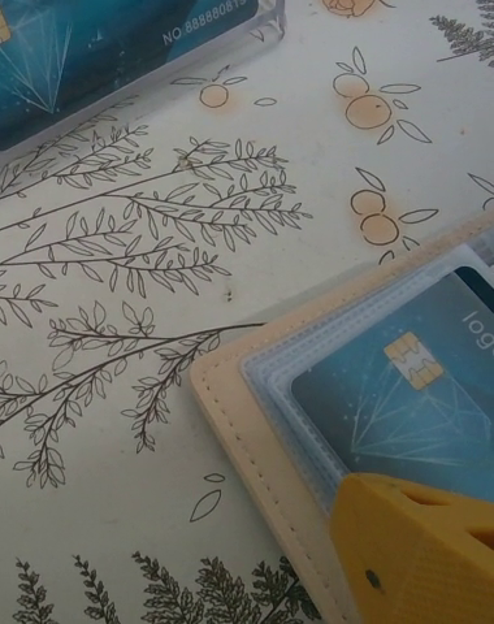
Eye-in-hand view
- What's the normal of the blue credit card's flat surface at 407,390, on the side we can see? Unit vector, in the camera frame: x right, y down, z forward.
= x=0.26, y=-0.34, z=-0.90
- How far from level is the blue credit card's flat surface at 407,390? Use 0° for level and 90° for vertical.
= 2°
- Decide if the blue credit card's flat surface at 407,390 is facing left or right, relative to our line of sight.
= right
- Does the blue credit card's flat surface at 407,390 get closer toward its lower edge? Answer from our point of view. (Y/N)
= Y
